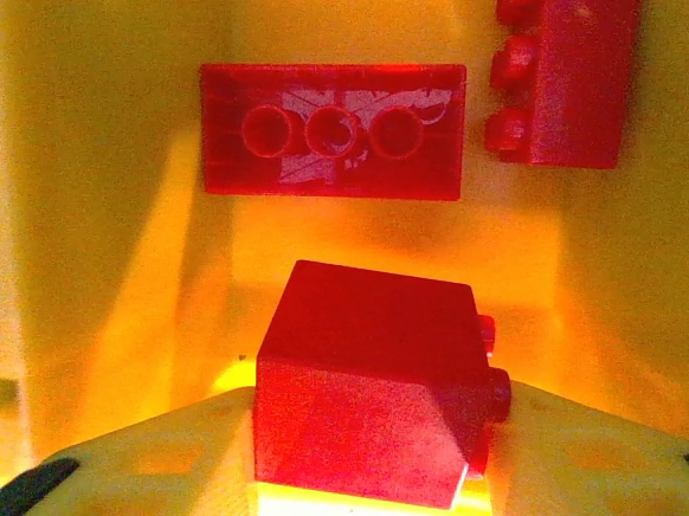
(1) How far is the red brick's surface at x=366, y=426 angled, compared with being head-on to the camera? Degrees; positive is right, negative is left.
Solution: -4
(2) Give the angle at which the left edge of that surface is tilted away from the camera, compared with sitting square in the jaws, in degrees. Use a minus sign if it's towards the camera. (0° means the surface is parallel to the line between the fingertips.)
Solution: 2
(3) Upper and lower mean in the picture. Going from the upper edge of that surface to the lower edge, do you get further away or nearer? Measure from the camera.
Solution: Further away
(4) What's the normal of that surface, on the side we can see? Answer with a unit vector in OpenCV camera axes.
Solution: (-0.09, 0.40, -0.91)
